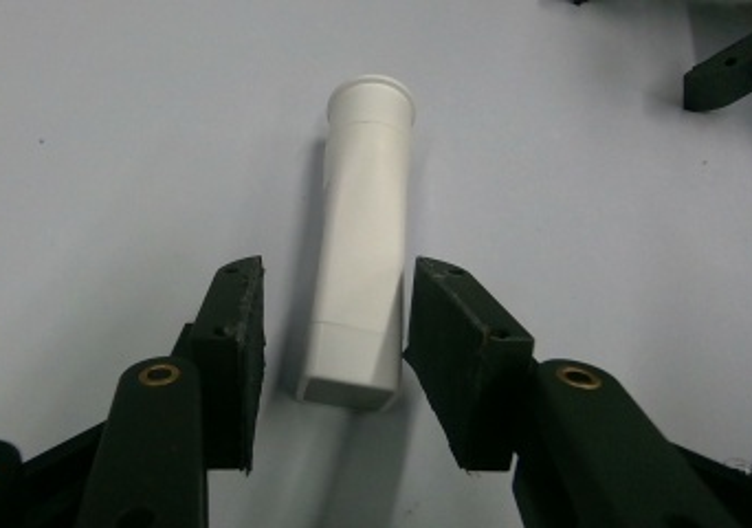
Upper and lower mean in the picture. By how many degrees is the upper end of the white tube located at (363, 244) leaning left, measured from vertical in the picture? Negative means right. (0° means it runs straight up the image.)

-4

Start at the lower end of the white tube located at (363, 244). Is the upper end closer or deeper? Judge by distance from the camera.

deeper

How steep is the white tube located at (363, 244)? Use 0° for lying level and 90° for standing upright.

2°

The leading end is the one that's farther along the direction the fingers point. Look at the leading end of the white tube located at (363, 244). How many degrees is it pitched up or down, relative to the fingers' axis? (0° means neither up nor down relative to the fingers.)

up by 42°

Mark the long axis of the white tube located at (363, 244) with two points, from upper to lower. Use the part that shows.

(373, 75) and (352, 408)

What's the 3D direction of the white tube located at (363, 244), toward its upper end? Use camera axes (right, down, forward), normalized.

(0.04, -0.85, 0.52)

